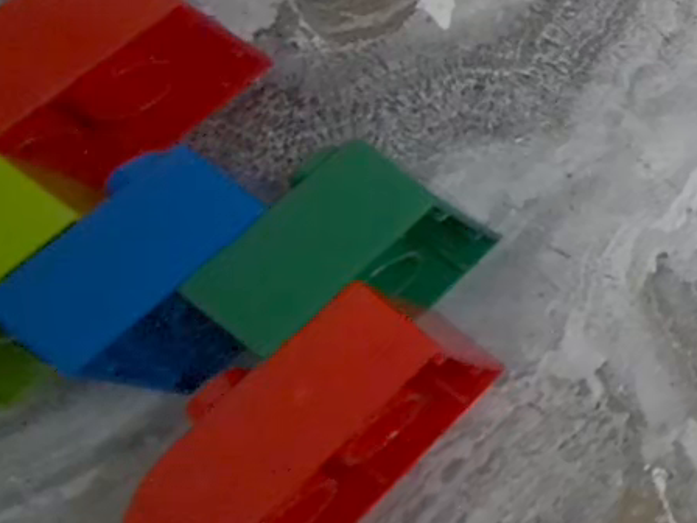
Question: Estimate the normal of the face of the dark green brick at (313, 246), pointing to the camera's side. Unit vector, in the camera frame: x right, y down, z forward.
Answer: (-0.40, -0.23, -0.89)

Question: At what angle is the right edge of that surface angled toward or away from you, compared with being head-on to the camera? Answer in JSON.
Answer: {"direction": "toward", "degrees": 25}

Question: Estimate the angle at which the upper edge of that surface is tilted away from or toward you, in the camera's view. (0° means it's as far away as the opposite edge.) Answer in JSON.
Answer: {"direction": "away", "degrees": 15}

